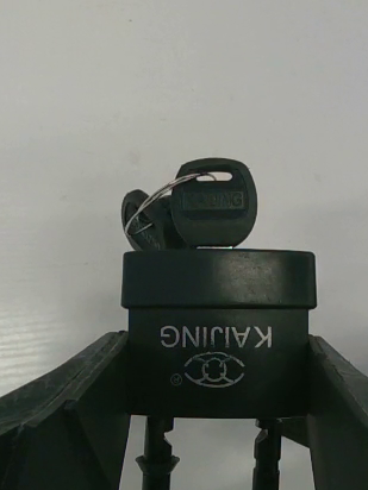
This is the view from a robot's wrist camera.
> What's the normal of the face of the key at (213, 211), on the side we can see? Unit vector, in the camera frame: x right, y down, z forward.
x=-0.06, y=-0.09, z=-0.99
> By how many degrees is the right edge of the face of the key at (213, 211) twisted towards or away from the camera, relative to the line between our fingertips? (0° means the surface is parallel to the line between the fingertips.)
Away from the camera by 4 degrees.
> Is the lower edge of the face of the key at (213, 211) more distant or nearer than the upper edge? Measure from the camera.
Nearer.
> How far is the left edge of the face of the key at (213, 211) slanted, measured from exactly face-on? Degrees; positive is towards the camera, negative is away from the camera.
0
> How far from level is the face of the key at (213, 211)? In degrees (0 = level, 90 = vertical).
26 degrees.
